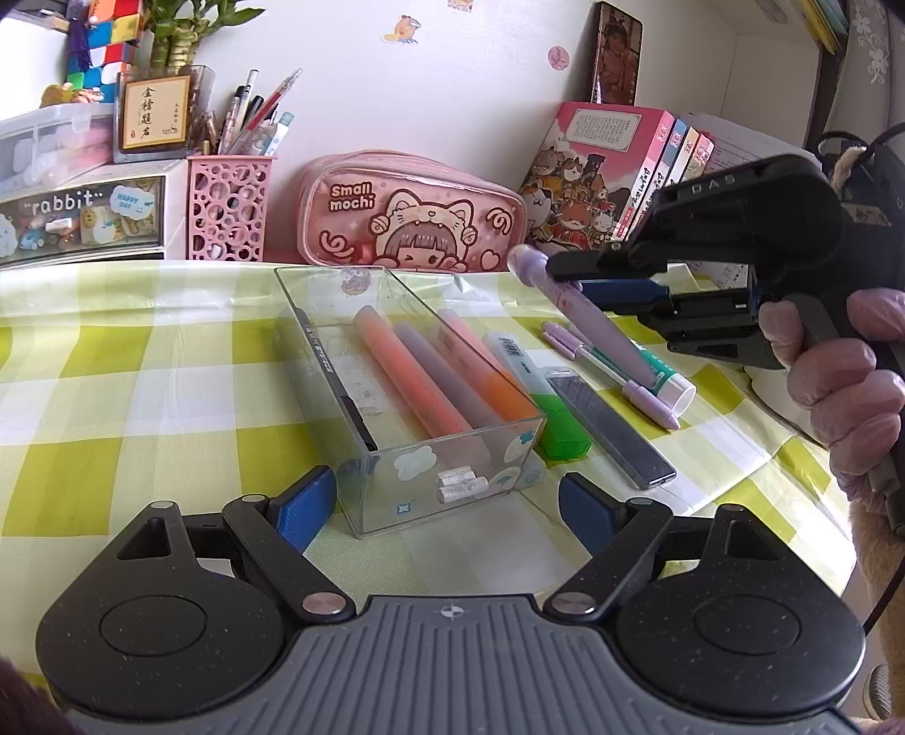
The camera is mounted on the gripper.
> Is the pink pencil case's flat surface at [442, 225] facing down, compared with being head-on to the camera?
yes
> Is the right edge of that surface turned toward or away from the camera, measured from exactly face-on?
away from the camera
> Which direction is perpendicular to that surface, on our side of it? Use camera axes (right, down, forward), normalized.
(0.48, 0.49, -0.72)
